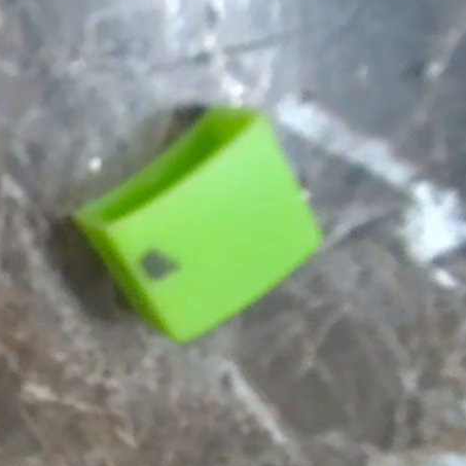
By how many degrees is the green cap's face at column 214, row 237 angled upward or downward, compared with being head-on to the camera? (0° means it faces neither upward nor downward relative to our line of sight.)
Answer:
downward by 17°
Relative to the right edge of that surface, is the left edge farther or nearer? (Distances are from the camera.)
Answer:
nearer
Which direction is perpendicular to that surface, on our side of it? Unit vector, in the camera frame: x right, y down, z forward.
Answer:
x=0.55, y=0.24, z=-0.80
